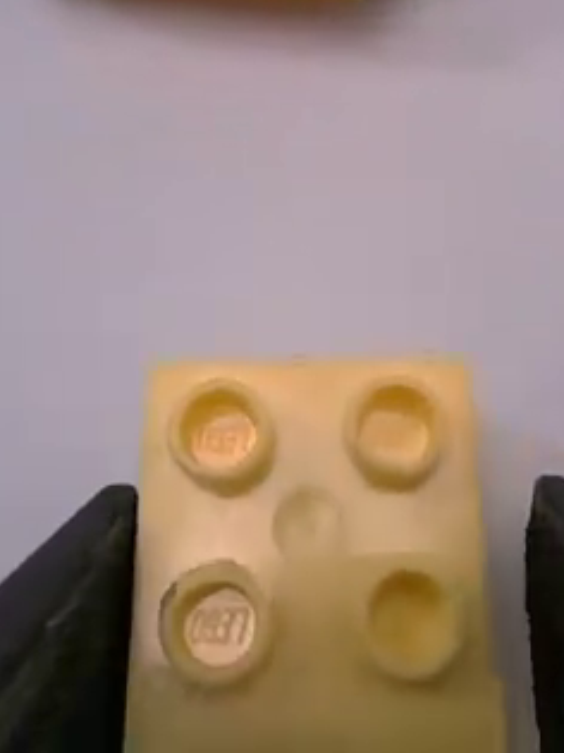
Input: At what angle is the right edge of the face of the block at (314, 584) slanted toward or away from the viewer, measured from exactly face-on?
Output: 0 degrees
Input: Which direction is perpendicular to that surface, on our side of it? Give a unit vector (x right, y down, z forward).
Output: x=-0.03, y=-0.24, z=-0.97
